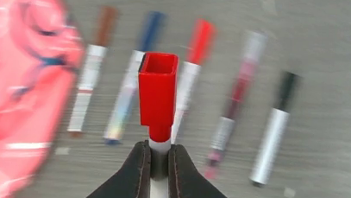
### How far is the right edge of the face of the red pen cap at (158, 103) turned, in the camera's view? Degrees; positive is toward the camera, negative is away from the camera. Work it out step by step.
Normal (right, down, forward): x=0.00, y=0.66, z=-0.75
Result: 3

